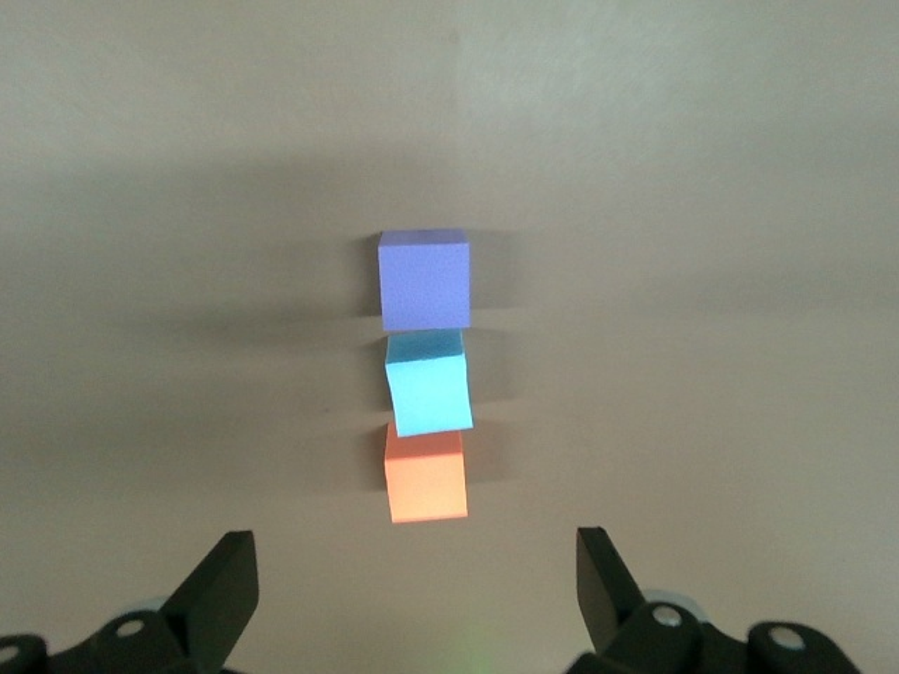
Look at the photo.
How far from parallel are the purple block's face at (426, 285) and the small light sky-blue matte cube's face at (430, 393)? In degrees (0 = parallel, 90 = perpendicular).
1 degree.
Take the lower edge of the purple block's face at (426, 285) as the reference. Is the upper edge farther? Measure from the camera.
No.
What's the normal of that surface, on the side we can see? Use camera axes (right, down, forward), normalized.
(0.02, 0.38, -0.92)
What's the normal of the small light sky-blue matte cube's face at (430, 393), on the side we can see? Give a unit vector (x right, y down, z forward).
(0.04, 0.39, -0.92)
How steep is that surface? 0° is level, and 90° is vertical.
1 degree.
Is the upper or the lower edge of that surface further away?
Lower.
